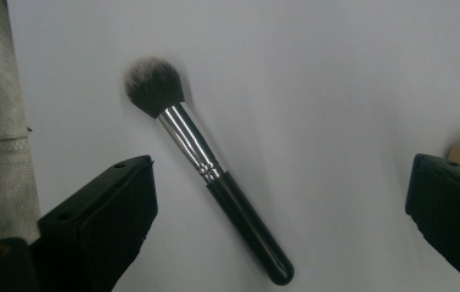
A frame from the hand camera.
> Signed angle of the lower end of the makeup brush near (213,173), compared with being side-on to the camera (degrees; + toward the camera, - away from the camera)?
0
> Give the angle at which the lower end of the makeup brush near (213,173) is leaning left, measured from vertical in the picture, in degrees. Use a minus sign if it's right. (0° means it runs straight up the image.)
-34
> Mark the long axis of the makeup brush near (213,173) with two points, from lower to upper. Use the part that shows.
(288,283) and (138,62)
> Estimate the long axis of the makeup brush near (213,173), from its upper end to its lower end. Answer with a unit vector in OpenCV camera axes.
[0.56, 0.83, -0.05]
